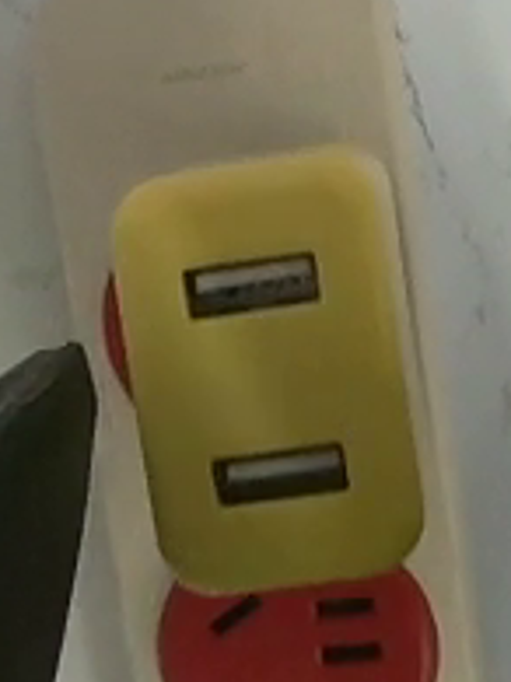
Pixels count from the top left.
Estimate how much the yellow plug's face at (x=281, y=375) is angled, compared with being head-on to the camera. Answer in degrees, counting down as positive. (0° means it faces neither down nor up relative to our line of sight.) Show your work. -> Normal (right, down, forward): [-0.03, 0.17, -0.99]
Result: 11
